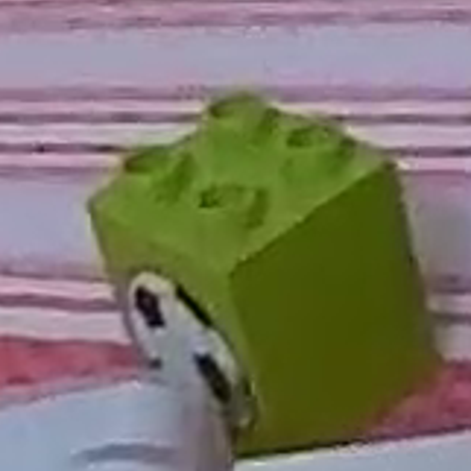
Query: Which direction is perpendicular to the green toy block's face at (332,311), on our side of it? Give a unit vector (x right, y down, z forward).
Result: x=0.57, y=0.32, z=-0.76
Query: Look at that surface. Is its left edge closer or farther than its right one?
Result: Closer.
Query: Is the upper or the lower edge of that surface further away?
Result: Lower.
